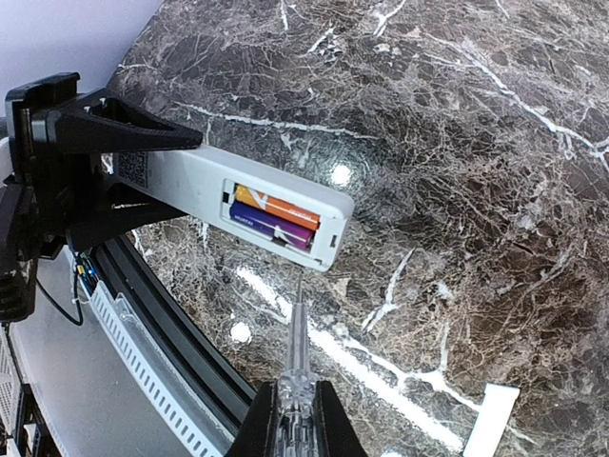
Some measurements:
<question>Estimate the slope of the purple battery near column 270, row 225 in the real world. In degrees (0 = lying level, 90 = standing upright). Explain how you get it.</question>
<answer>Ends: right column 310, row 241; left column 230, row 208
Axis, left to right (right, down, forward): [0.91, 0.37, -0.21]
Up: [-0.41, -0.17, -0.89]
Result: 14°</answer>
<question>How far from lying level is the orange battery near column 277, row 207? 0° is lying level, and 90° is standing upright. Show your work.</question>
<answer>Ends: right column 319, row 224; left column 235, row 191
Axis, left to right (right, down, forward): [0.91, 0.36, -0.21]
Up: [-0.41, -0.17, -0.89]
Result: 14°</answer>
